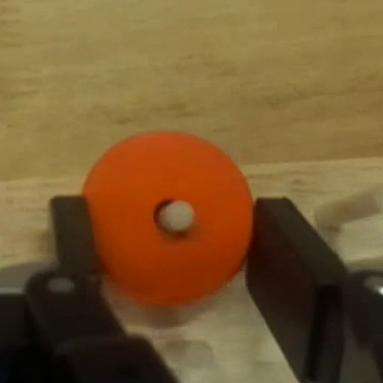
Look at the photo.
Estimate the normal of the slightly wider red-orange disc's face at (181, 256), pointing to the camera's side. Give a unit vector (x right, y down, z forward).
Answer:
[0.15, -0.17, -0.98]
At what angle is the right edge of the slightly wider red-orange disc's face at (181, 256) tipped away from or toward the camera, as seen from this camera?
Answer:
8 degrees away
